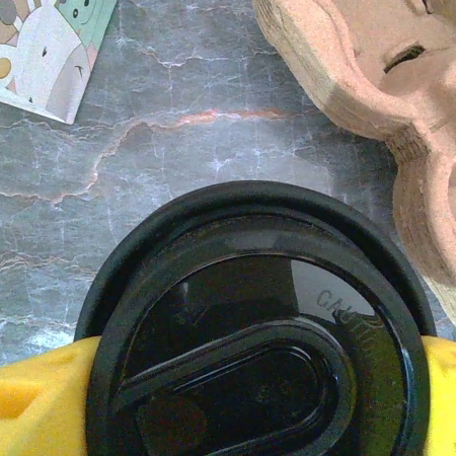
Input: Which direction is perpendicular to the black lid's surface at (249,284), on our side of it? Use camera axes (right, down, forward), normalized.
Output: (-0.04, 0.12, -0.99)
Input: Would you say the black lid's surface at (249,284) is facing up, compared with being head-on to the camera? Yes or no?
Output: no
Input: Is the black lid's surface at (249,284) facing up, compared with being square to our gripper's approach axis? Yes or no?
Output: yes
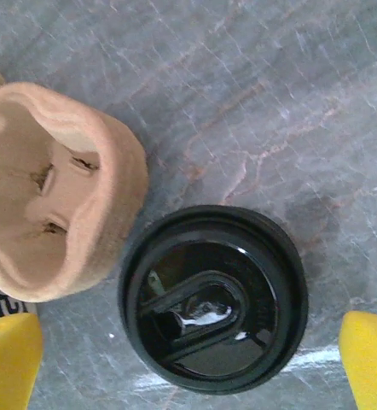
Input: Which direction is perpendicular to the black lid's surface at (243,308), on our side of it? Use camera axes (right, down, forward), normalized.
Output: (-0.20, 0.03, -0.98)
